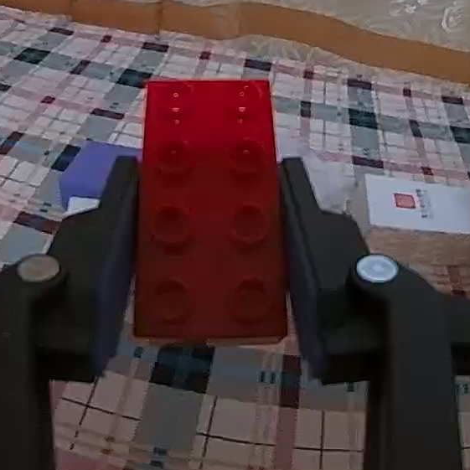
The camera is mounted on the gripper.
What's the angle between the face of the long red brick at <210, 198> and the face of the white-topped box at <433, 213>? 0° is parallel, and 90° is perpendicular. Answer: 30 deg
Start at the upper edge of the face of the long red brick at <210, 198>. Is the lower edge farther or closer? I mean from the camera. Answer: Closer
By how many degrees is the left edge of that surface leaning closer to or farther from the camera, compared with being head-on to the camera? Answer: 0 deg
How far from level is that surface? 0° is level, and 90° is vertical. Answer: 31 deg
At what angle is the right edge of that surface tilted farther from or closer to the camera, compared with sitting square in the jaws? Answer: Closer by 1 deg
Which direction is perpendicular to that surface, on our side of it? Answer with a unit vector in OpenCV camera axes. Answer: x=0.05, y=-0.25, z=-0.97
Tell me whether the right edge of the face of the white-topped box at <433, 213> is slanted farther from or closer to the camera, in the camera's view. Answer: Farther
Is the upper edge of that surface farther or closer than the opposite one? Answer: Farther
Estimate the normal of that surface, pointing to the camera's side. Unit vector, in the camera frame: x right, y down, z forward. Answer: x=0.15, y=-0.69, z=-0.71
